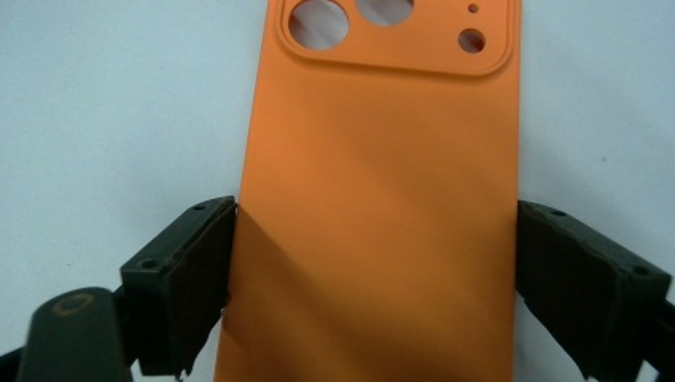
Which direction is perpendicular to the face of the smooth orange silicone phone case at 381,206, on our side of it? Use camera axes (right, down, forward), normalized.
(-0.02, -0.15, -0.99)
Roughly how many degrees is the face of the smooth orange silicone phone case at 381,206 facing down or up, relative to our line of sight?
6° up.
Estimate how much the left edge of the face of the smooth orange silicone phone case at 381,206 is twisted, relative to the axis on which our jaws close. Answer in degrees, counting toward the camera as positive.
-1
